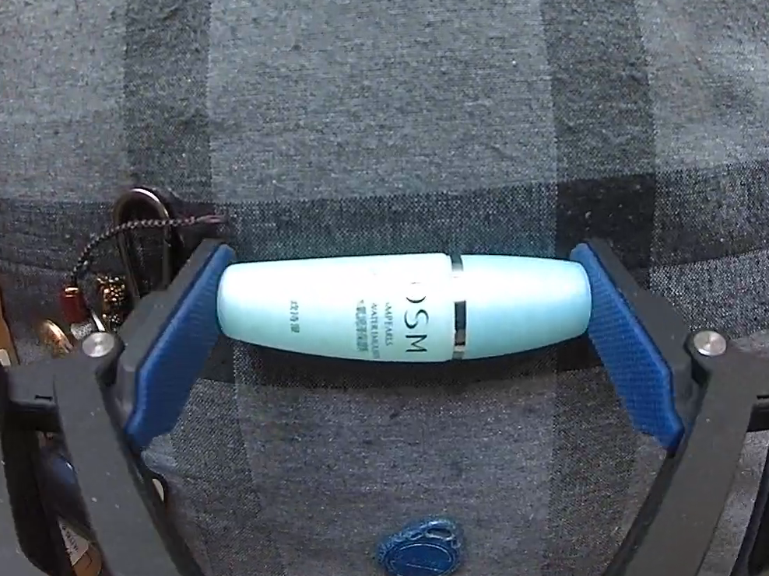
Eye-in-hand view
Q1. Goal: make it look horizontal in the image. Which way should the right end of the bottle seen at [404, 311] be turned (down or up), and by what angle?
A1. Turn it 1 degree up.

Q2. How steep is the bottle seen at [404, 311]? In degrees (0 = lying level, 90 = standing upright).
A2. 1 degree.

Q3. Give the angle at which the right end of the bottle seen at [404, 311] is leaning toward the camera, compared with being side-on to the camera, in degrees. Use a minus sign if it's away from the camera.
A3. 1

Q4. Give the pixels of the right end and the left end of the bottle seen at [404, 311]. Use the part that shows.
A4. [590, 303] and [217, 299]

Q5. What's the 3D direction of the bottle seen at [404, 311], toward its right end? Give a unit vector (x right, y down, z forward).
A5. x=1.00, y=0.02, z=-0.05

